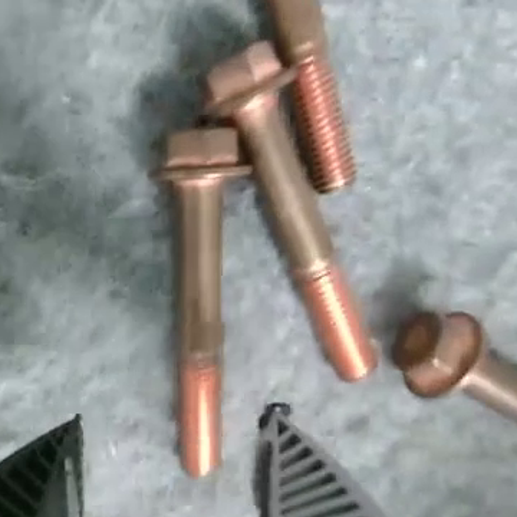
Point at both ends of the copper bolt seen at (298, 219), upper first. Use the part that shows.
(234, 54) and (360, 379)
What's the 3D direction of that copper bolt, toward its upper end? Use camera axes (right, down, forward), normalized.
[-0.37, -0.89, -0.26]
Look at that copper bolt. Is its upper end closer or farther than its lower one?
closer
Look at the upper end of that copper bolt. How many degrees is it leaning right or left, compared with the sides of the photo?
left by 21 degrees
